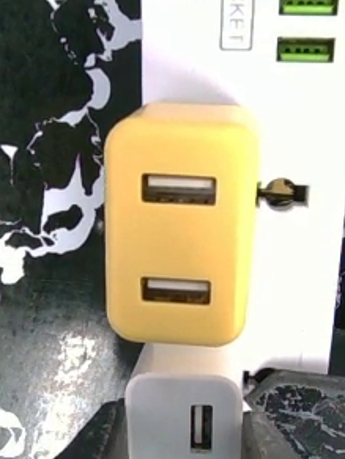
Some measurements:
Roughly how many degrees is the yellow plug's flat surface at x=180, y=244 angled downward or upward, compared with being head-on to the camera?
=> 14 deg downward.
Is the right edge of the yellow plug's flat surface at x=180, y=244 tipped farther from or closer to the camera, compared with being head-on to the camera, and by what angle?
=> 3 deg closer to the camera.
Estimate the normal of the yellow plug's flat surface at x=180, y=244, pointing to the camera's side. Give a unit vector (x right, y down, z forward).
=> [-0.07, 0.22, -0.97]
